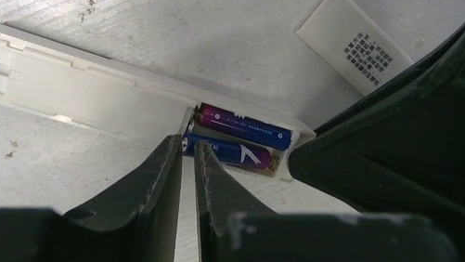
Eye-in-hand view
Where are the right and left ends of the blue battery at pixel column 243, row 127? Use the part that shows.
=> column 291, row 142 and column 196, row 113
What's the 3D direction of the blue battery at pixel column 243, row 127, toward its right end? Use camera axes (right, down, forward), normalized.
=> (0.91, 0.28, 0.31)
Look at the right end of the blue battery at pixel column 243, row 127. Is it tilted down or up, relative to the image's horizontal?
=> down
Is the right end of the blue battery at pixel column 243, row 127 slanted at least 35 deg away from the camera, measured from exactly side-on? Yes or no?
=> no
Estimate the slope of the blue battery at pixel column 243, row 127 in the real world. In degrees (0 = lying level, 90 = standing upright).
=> 1 deg
